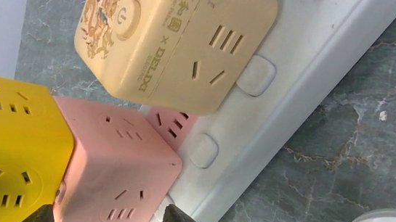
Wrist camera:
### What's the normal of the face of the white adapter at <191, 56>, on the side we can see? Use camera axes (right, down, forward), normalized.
[0.55, 0.55, -0.62]

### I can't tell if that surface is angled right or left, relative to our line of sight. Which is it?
Right

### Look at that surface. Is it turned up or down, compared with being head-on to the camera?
Down

